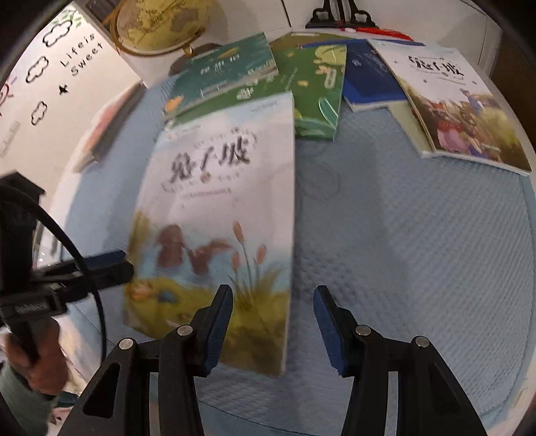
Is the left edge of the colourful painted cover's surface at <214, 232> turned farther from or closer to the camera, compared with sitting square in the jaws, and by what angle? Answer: farther by 16 degrees
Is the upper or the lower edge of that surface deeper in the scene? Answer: upper
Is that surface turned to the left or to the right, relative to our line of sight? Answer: left
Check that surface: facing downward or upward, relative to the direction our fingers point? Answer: up
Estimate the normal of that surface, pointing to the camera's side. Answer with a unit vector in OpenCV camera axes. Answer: (-0.29, -0.32, -0.90)
